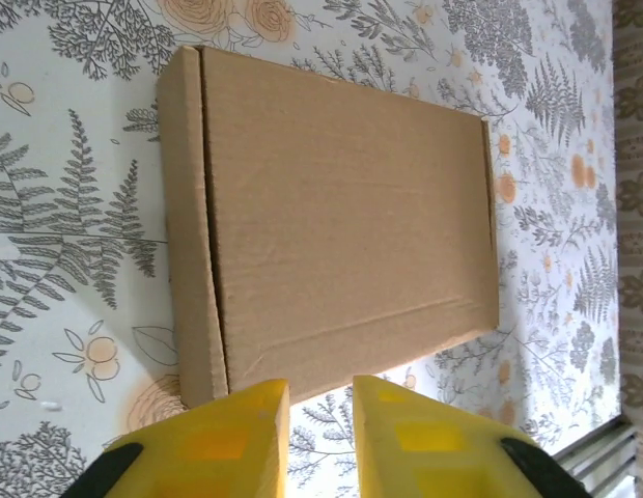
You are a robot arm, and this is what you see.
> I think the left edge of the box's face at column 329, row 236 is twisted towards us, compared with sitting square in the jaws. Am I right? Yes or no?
yes
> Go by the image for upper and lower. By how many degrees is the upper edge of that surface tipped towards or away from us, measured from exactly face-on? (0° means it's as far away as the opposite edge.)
5° away from us
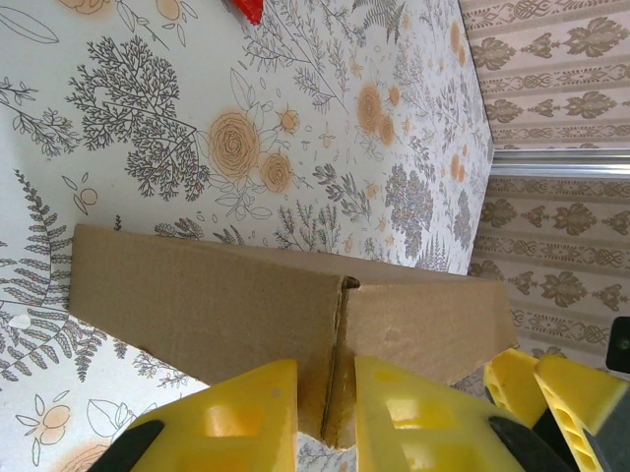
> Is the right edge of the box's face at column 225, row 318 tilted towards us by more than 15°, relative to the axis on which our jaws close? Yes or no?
yes
